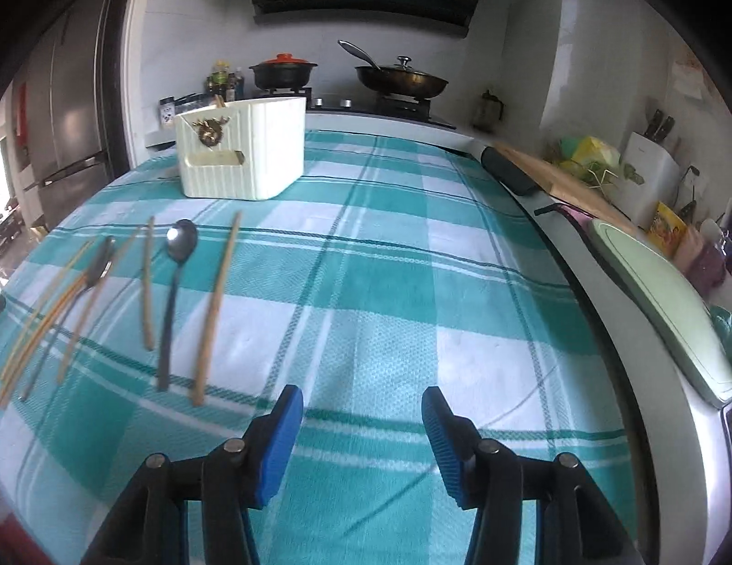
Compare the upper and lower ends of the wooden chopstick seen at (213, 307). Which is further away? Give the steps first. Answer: Ends: upper (241, 211); lower (198, 406)
Axis, lower to upper (right, down, forward): [-0.20, -0.66, 0.73]
Result: the upper end
